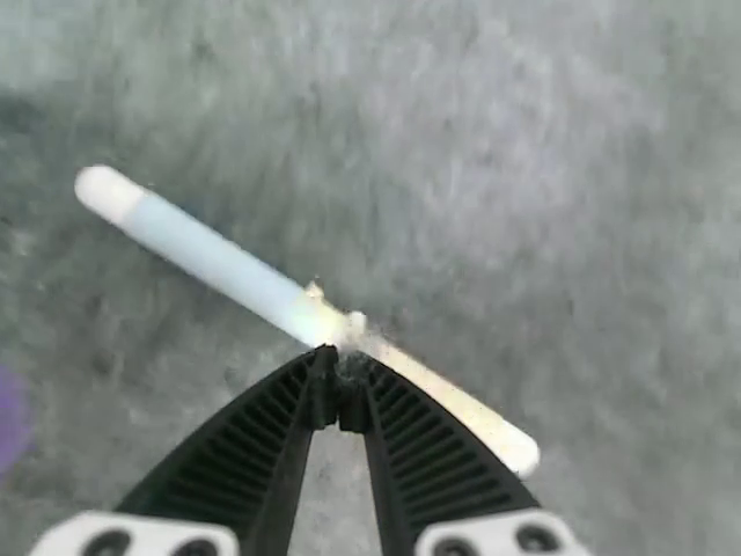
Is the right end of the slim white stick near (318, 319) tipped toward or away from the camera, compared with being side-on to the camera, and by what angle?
Away from the camera by 4°
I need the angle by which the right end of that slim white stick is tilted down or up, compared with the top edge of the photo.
Down by 30°
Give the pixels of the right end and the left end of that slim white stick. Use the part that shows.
(544, 451) and (76, 179)
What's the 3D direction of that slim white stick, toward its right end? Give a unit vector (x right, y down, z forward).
(0.85, 0.51, 0.11)
